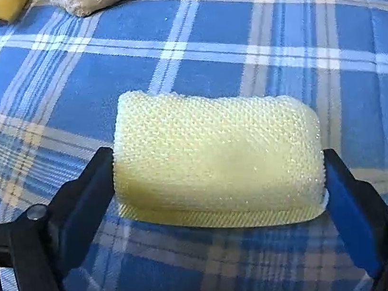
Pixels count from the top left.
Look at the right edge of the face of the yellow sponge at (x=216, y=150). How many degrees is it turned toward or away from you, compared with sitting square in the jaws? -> 4° toward
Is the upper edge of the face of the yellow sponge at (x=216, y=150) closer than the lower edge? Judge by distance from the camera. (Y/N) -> N
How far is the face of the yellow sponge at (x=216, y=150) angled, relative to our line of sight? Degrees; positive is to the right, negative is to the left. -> -4
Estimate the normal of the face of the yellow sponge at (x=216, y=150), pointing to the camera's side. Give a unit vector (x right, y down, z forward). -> (-0.14, -0.31, -0.94)
